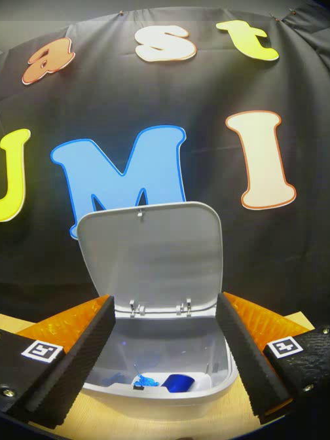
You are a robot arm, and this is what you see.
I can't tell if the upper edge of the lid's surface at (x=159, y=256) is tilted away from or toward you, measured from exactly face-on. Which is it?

Toward me.

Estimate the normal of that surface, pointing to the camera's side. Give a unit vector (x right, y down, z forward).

(-0.02, 0.31, -0.95)

